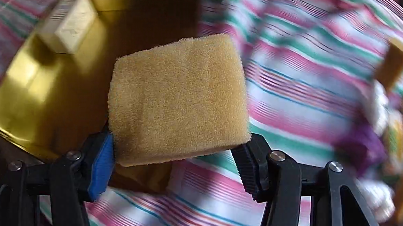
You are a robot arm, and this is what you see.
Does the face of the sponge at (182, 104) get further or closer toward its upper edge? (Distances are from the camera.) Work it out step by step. Normal (right, down, forward): [-0.09, -0.28, -0.96]
Result: further
